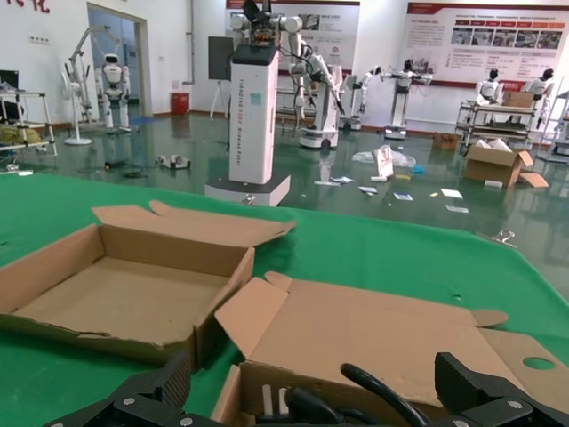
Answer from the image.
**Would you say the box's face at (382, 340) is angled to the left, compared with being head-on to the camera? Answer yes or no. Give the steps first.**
Normal (right, down, forward): x=0.10, y=-0.98, z=-0.15
Result: No.

